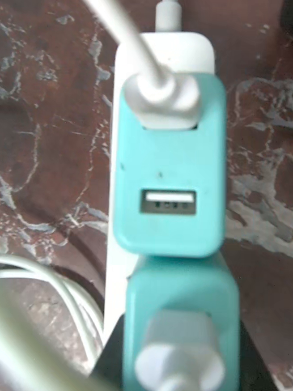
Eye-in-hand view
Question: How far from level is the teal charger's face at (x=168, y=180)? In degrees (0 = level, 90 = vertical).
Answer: 6°

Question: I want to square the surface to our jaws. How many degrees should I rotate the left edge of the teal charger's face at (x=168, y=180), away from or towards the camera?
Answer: turn it 2° towards the camera

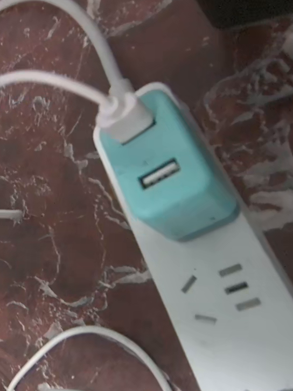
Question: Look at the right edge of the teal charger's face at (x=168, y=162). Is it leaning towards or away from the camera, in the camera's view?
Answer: towards

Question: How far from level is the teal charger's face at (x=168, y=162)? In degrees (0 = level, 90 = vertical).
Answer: 3°

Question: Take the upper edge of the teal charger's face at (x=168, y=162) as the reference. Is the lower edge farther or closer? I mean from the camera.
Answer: closer

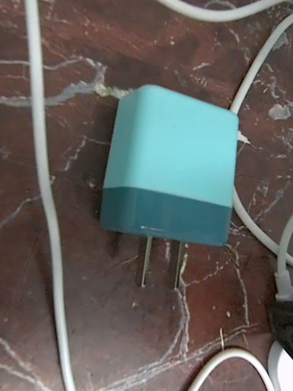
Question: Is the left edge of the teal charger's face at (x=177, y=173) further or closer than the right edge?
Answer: closer

